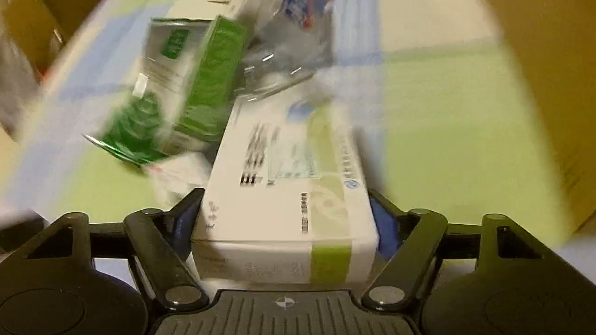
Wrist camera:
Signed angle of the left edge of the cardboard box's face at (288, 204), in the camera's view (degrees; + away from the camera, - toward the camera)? 3
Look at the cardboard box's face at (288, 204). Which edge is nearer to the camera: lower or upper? the lower edge
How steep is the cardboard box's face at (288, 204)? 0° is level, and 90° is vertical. 19 degrees
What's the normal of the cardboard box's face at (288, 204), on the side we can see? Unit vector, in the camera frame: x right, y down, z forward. x=-0.02, y=-0.71, z=-0.70
